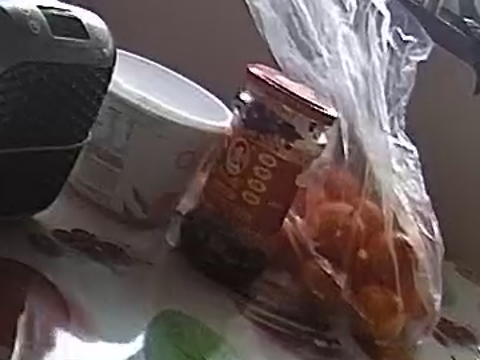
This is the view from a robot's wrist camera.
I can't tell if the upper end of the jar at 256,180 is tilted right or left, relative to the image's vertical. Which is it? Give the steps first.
Ends: upper 298,82; lower 209,276
Result: right
